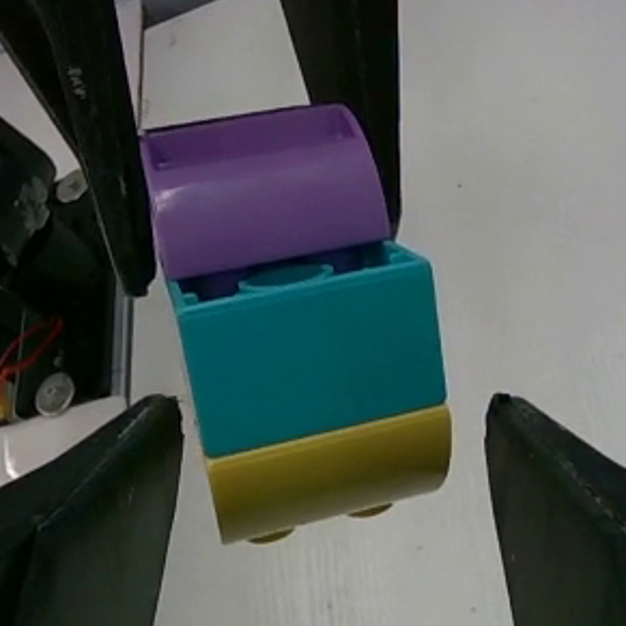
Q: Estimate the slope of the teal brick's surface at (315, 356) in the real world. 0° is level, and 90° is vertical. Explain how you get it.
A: Normal (right, down, forward): (0.15, 0.23, -0.96)
Up: (-0.38, -0.46, -0.80)
Result: 53 degrees
